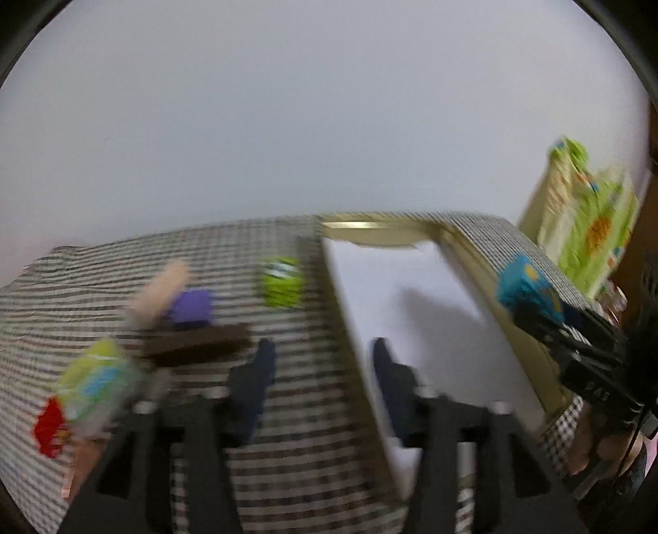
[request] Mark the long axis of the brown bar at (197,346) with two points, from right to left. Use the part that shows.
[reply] (250,335) and (144,355)
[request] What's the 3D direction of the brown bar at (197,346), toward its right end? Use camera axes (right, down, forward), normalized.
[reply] [0.91, -0.16, 0.39]
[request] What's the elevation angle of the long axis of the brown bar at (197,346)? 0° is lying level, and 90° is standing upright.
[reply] 2°
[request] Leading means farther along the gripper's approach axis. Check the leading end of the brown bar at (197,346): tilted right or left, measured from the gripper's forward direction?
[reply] right
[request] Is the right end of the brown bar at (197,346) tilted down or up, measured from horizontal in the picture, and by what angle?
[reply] up by 11°
